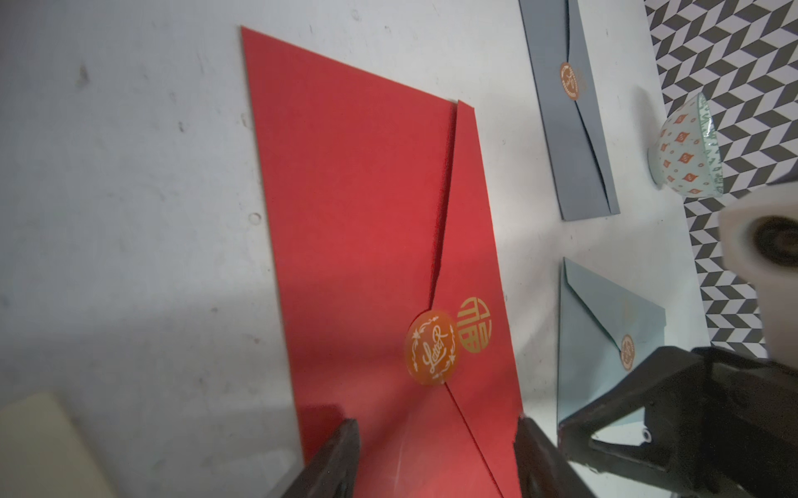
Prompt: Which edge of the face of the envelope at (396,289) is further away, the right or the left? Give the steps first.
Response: Normal (right, down, forward): x=0.52, y=-0.17, z=-0.84
Result: the right edge

